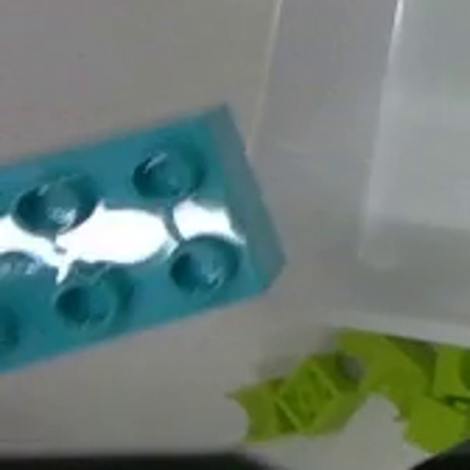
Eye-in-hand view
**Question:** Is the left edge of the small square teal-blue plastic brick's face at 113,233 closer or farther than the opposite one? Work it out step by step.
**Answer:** Normal (right, down, forward): [-0.16, 0.14, -0.98]
Result: Farther

